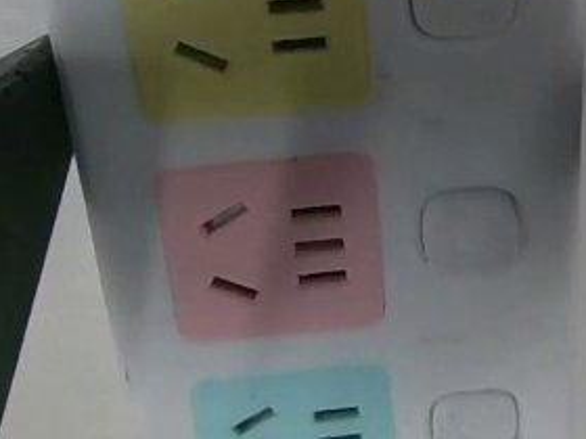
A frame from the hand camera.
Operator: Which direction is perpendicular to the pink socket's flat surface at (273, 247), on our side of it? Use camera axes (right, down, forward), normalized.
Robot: (-0.01, 0.59, -0.81)
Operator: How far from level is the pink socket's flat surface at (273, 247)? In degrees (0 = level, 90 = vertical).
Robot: 1 deg.
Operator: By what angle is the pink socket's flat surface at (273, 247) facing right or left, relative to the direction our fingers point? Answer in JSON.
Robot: {"direction": "right", "degrees": 3}
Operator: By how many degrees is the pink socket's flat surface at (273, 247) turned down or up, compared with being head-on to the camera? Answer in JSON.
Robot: {"direction": "down", "degrees": 38}
